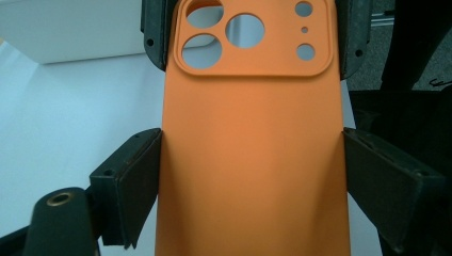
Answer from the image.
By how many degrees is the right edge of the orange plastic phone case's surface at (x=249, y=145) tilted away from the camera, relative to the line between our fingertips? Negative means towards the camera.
-5
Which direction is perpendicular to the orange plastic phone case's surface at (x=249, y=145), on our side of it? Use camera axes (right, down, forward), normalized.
x=-0.08, y=-0.11, z=-0.99
